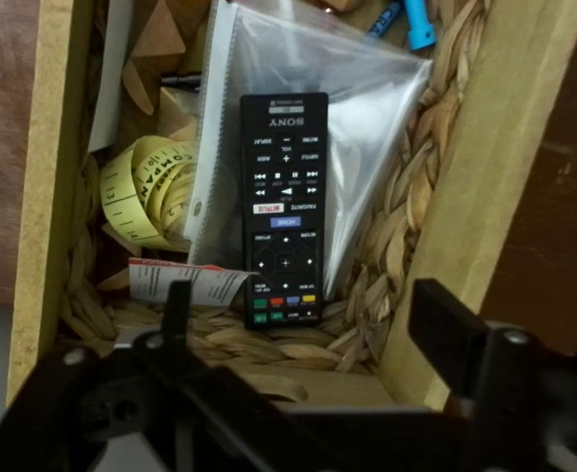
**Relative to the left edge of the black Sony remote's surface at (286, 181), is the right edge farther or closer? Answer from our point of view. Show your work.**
Normal (right, down, forward): x=0.25, y=0.24, z=-0.94
Result: farther

